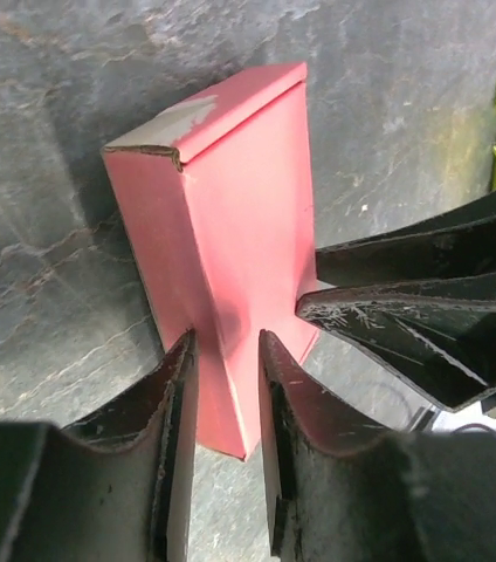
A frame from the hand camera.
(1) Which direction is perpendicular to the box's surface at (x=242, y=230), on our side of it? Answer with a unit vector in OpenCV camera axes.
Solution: (0.87, 0.19, -0.46)
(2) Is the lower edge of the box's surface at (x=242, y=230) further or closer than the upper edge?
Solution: further
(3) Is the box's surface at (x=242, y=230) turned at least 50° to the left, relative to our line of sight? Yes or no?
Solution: no
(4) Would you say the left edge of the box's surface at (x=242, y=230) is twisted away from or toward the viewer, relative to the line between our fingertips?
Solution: toward
